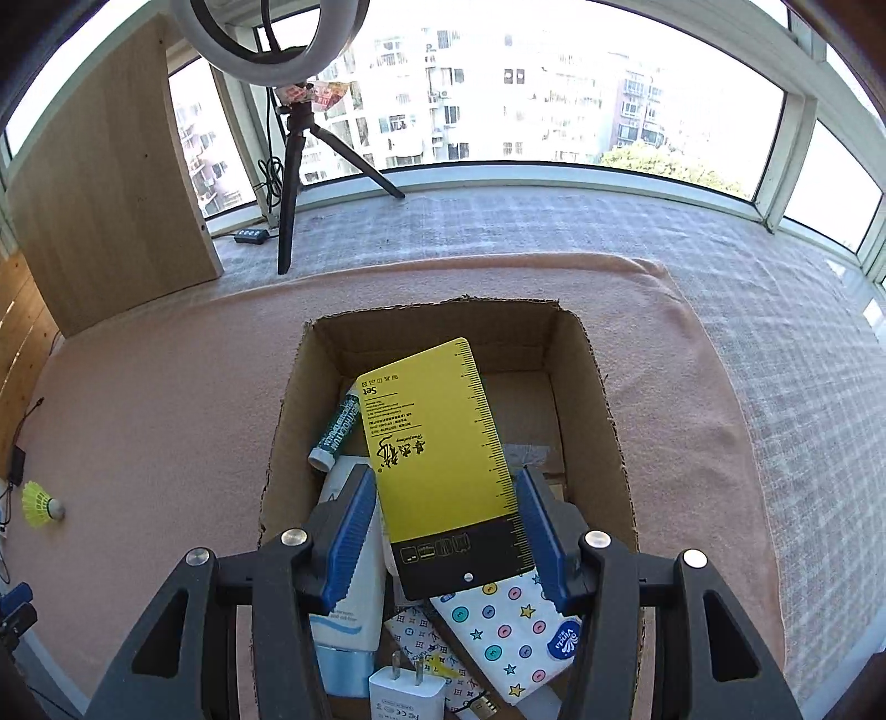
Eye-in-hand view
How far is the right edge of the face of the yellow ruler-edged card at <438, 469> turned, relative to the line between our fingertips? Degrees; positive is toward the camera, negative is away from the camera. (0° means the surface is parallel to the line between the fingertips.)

8

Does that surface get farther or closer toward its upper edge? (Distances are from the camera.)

farther

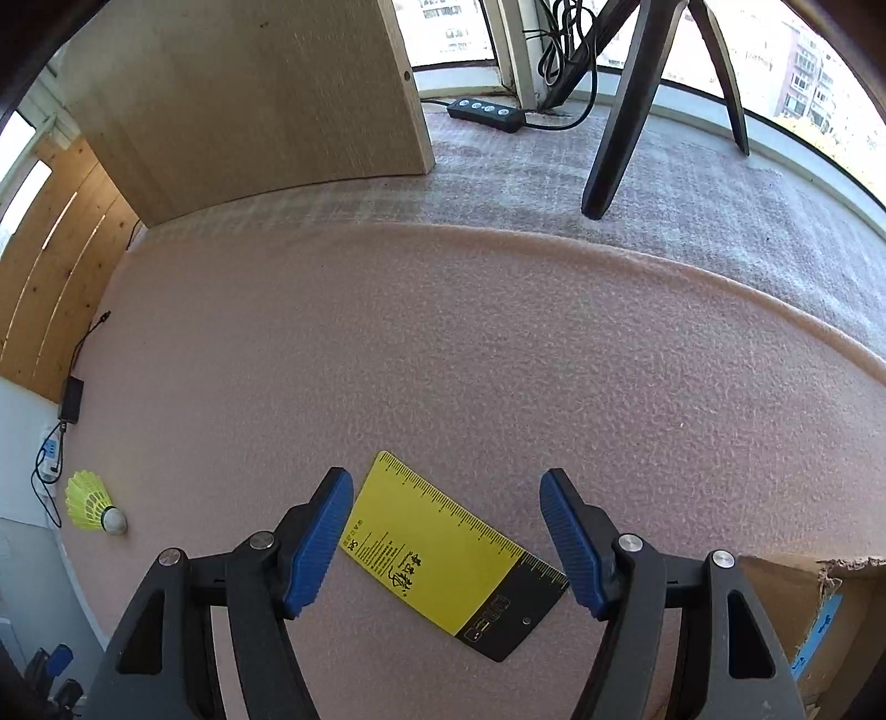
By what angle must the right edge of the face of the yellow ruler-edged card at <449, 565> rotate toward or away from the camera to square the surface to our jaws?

turn it away from the camera by 15 degrees

